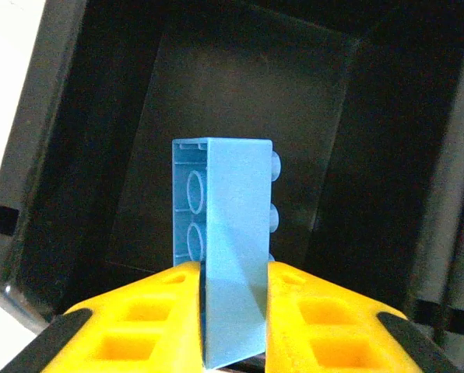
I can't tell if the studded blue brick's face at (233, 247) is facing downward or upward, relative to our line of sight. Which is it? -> down
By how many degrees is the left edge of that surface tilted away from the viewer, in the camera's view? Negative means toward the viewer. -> -16
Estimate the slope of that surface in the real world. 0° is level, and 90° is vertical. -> 12°
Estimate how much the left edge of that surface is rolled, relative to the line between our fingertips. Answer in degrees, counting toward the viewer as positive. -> 15
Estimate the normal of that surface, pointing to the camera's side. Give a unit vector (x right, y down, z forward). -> x=0.25, y=0.09, z=-0.96
